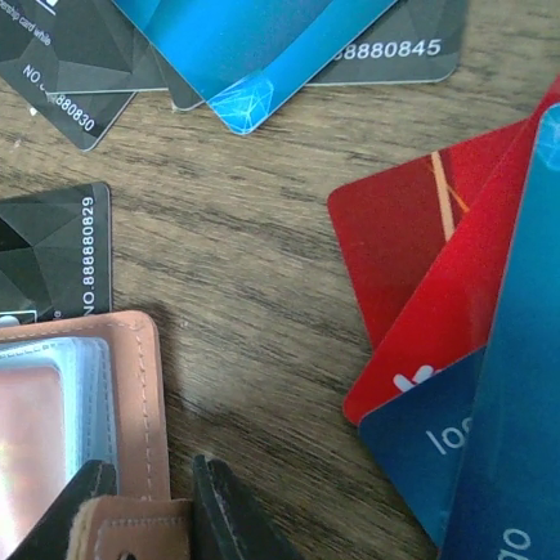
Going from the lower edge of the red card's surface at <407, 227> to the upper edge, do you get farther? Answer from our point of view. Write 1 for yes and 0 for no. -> 1
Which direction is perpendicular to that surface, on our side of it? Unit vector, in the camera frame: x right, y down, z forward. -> x=-0.17, y=-0.13, z=-0.98
